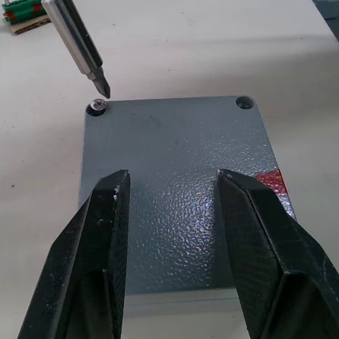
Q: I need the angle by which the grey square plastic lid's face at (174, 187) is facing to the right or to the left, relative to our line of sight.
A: 5 deg to the right
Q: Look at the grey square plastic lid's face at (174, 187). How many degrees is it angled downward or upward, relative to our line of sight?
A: 28 deg upward
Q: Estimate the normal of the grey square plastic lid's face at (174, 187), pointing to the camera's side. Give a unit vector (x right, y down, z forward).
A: (0.06, -0.51, -0.86)
